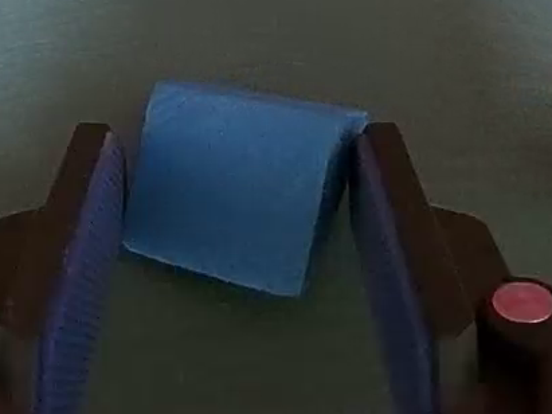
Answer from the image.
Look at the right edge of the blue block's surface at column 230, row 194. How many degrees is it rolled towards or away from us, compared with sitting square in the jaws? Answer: 17° towards
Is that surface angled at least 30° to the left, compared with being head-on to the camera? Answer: No
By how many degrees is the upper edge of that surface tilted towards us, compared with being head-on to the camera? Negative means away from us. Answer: 6
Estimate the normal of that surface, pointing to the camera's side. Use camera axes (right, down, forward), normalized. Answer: (-0.25, 0.12, -0.96)
